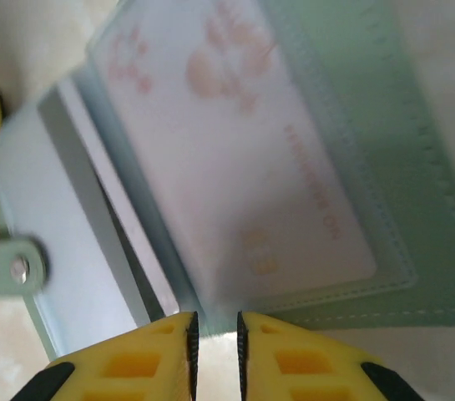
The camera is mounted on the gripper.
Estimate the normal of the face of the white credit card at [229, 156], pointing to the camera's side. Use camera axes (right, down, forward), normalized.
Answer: x=-0.29, y=0.12, z=-0.95
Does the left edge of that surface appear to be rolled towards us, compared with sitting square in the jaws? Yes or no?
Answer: no
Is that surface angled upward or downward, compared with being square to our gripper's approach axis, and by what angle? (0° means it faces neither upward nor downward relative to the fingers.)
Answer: 18° up
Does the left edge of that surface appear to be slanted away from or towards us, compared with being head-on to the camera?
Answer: away
